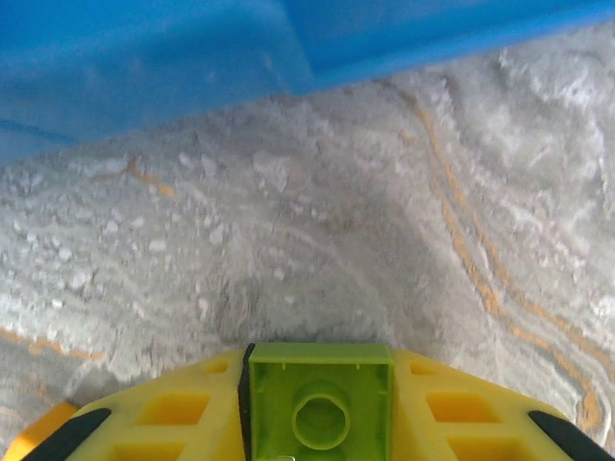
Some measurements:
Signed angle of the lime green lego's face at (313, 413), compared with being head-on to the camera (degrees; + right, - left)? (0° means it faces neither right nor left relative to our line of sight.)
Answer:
-3
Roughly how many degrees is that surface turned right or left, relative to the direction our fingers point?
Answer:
2° left
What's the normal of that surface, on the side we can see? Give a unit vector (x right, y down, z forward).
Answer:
(-0.07, -0.01, -1.00)
